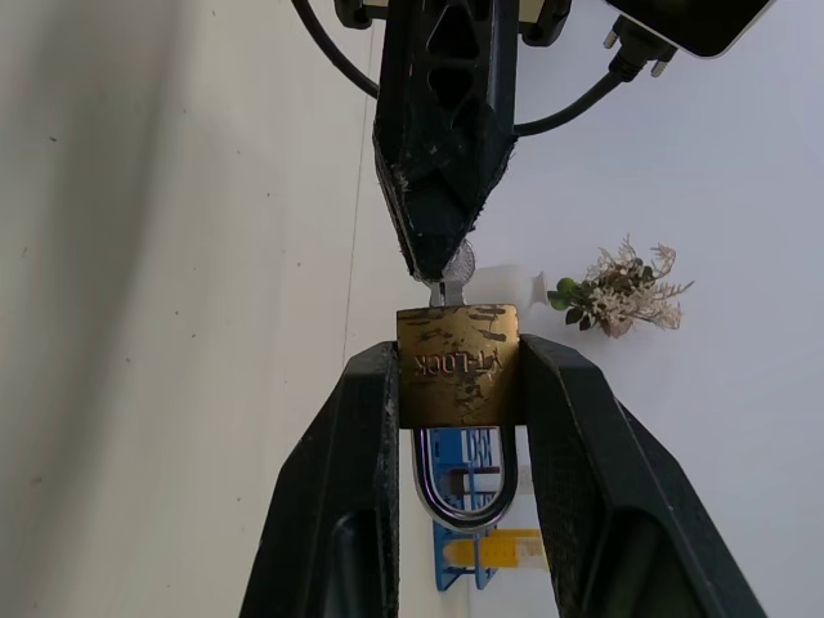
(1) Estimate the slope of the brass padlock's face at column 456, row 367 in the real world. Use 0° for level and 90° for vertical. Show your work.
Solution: Normal (right, down, forward): (-0.12, -0.10, -0.99)
Up: (0.96, -0.11, -0.26)
Result: 81 deg
